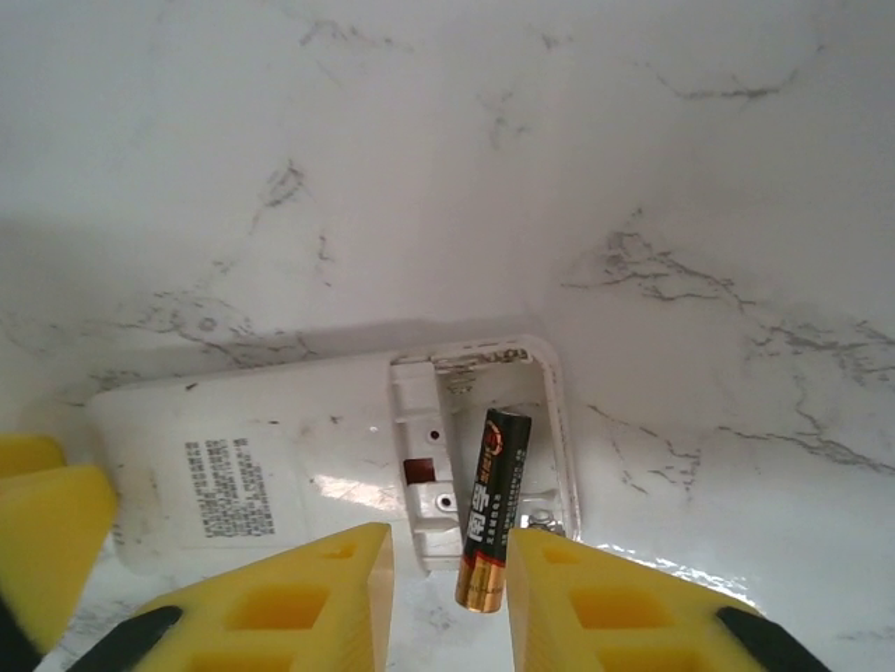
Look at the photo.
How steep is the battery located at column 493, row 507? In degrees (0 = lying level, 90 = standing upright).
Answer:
10 deg
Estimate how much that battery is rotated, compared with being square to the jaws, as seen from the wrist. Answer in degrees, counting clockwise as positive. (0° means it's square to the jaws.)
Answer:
10
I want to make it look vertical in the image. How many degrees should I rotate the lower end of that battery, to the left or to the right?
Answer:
Turn it 9 deg right
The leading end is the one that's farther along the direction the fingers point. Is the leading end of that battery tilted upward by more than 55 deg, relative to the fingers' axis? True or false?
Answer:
True
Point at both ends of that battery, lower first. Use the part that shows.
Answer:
column 476, row 611 and column 509, row 411
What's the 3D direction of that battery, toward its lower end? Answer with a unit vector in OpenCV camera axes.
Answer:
(-0.16, 0.99, -0.02)
